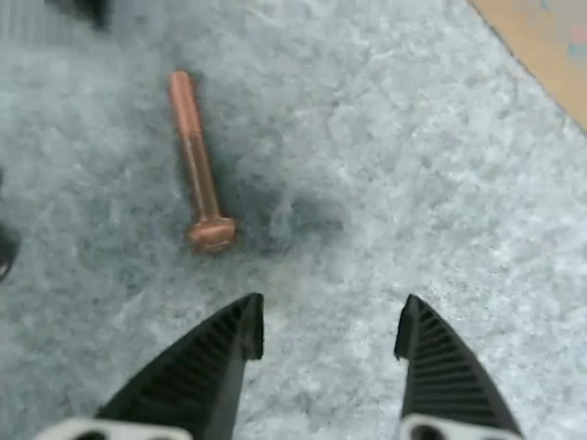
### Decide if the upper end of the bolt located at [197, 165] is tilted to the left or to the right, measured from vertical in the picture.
To the left.

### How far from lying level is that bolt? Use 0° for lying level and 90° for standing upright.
2°.

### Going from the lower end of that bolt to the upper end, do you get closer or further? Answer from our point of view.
Further.

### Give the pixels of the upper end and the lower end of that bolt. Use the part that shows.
[175, 71] and [217, 251]

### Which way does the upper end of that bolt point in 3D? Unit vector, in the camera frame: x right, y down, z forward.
(-0.24, -0.96, 0.11)

